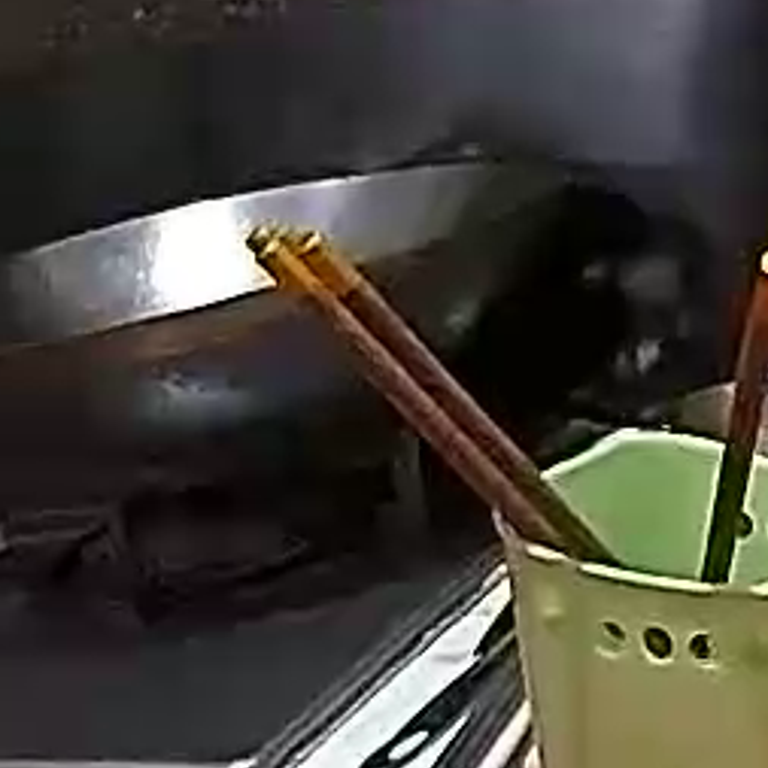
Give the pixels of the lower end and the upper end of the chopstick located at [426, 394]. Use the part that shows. [591, 573] and [264, 215]
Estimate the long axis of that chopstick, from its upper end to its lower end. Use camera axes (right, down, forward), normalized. [0.64, 0.68, 0.36]
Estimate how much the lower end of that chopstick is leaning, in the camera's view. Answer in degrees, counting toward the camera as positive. -23
